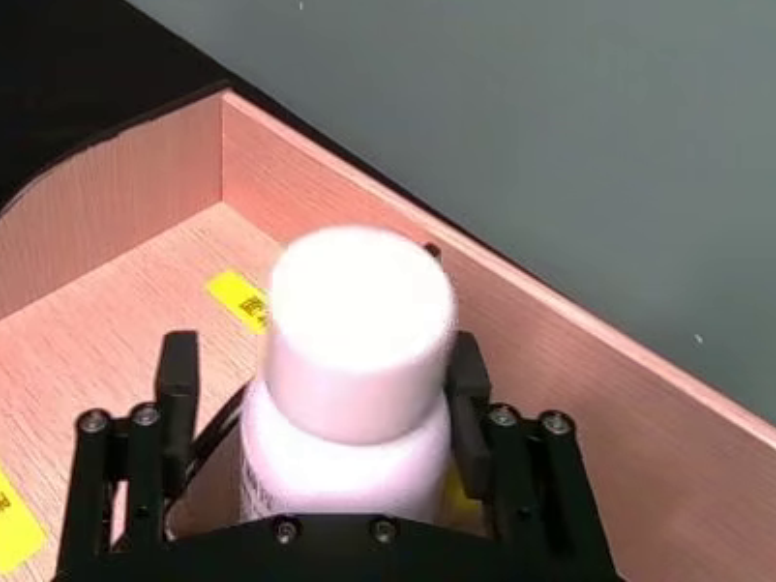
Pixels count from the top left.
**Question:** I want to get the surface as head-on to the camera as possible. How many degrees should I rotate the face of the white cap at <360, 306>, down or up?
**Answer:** turn it 38° down

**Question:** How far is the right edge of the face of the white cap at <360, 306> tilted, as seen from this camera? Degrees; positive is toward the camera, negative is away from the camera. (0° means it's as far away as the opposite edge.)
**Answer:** -3

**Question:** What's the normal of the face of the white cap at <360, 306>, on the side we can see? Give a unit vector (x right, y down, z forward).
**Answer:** (0.07, -0.63, -0.78)

